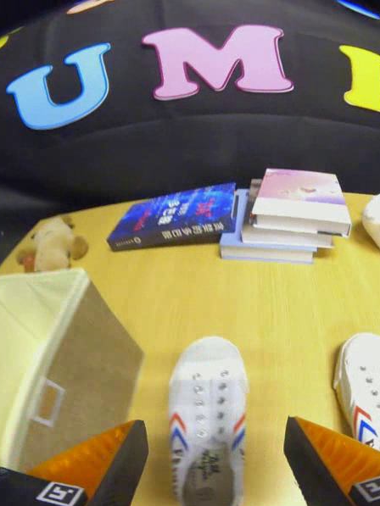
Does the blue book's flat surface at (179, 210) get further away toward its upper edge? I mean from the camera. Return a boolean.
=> True
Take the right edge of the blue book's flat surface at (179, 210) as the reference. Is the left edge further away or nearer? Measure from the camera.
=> Further away.
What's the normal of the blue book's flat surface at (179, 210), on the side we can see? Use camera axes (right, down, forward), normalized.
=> (-0.31, -0.77, -0.56)
